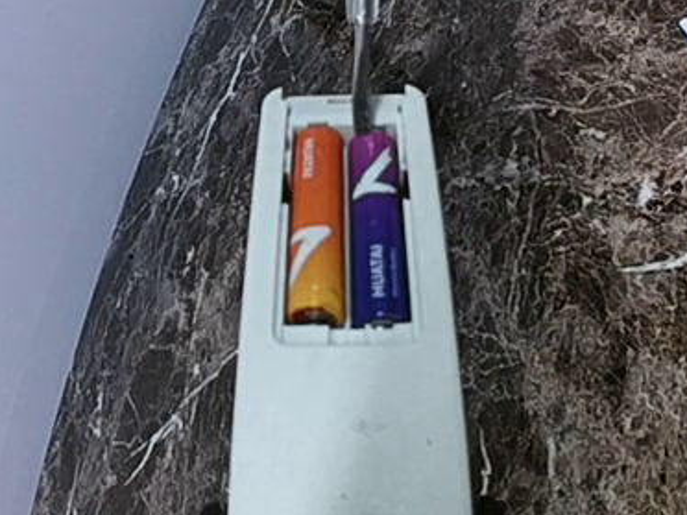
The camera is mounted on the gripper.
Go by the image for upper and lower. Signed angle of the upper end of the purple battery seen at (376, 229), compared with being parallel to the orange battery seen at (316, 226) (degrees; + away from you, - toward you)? 0
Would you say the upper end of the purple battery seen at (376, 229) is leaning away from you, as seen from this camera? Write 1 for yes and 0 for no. 1
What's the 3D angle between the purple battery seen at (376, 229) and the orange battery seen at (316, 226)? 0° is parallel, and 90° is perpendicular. 0°.
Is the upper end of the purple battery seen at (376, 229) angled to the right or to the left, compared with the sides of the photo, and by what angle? 2° left.
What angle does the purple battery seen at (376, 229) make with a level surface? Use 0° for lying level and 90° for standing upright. 3°.
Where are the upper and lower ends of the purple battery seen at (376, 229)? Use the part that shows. (372, 131) and (380, 326)
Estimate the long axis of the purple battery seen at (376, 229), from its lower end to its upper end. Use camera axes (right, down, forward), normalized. [0.00, -0.83, 0.56]
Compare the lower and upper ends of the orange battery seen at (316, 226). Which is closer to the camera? Lower.
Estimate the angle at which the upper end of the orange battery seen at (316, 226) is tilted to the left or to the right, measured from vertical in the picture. 2° right.
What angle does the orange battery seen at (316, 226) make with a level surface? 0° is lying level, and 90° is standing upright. 3°.
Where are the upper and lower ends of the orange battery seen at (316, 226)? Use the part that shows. (319, 128) and (313, 325)
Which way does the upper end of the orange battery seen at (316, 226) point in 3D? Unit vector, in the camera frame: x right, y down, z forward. [0.00, -0.83, 0.56]
